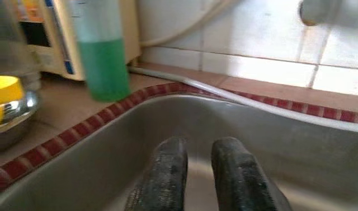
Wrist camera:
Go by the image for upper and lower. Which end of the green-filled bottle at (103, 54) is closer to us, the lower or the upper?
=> the upper end
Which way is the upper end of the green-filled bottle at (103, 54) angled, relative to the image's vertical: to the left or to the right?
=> to the left
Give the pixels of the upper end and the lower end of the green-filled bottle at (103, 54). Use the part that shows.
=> (93, 0) and (110, 101)
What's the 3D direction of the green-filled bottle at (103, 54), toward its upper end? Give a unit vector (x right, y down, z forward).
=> x=0.00, y=-0.91, z=-0.42
